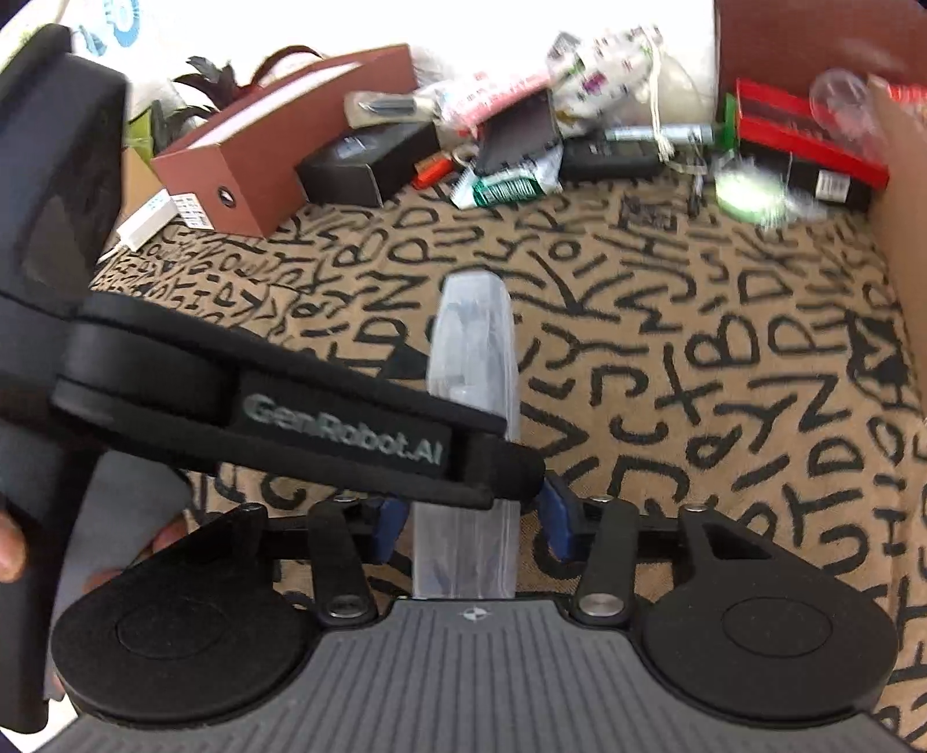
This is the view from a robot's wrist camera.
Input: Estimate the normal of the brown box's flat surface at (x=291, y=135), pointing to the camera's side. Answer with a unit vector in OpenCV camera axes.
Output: [0.86, 0.31, -0.40]
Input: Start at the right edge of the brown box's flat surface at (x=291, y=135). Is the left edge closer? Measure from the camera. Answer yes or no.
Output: Yes.
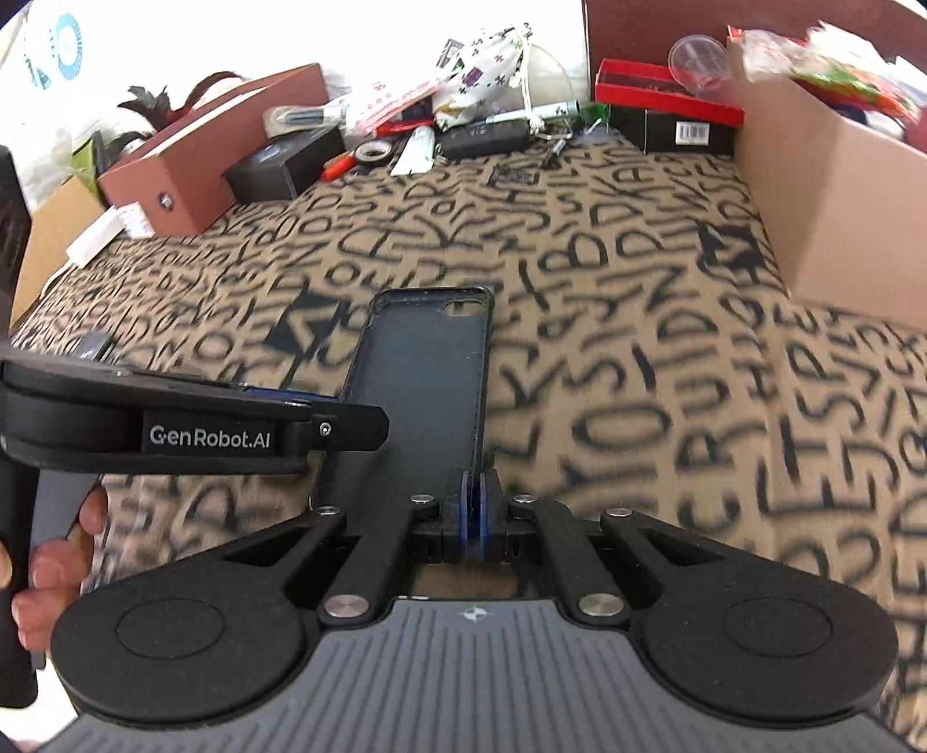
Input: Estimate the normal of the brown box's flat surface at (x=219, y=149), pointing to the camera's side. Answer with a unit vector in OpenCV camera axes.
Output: [0.93, 0.21, -0.29]
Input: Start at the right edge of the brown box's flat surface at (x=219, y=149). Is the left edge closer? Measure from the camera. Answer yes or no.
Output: Yes.
